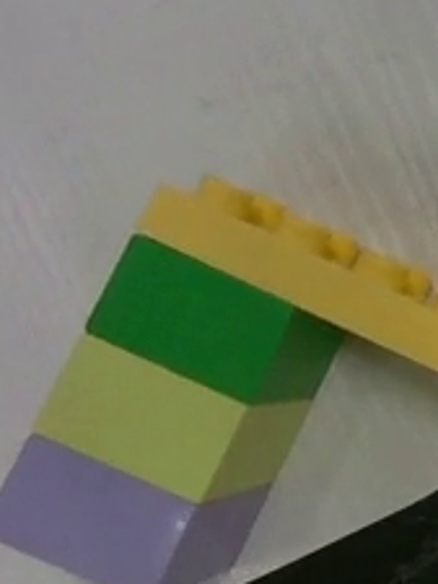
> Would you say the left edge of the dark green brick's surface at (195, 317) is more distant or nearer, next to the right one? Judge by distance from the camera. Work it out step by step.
Normal (right, down, forward): [-0.37, -0.08, -0.93]
Result: More distant
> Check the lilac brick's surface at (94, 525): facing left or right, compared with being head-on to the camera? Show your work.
Normal (right, down, forward): [-0.41, -0.03, -0.91]
Result: Left
